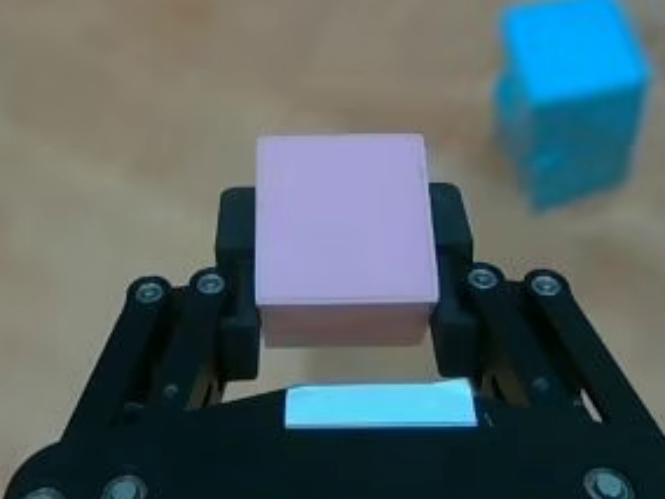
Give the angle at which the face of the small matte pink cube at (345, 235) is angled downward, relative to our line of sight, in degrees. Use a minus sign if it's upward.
-20
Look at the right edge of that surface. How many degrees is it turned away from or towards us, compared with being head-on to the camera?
1 degree away
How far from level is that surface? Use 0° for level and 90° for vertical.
9 degrees
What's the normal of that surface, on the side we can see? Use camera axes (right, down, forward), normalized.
(0.01, -0.33, -0.94)
